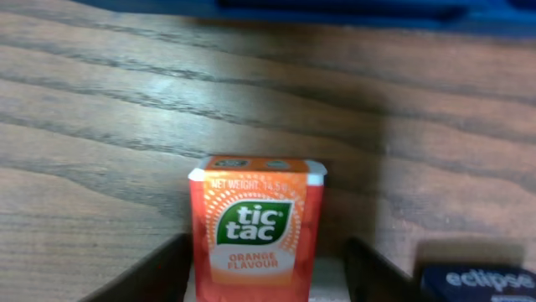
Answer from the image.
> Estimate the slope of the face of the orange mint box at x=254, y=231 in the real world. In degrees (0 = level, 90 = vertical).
2°.
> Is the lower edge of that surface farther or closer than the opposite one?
Farther.
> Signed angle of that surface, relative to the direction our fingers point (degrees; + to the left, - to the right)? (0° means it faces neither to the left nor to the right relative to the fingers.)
-4
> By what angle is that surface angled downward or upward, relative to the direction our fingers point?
Up by 11°.
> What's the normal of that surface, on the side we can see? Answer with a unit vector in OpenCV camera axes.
(0.03, 0.27, -0.96)
